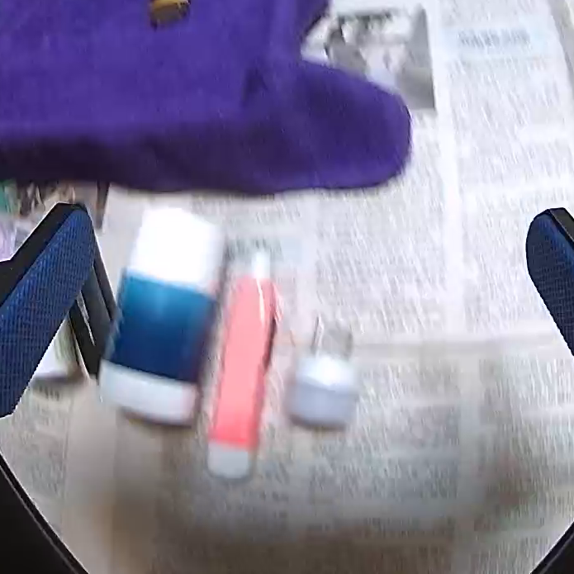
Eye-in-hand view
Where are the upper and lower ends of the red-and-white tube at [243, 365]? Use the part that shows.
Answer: [258, 250] and [229, 478]
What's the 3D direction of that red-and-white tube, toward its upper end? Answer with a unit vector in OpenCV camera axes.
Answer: [0.11, -0.98, 0.16]
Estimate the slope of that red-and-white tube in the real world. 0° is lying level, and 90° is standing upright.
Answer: 1°
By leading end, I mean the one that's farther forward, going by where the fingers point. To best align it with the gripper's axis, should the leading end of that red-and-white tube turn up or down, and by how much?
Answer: turn it down by 41°
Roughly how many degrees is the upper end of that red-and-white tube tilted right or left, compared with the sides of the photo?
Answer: right by 7°
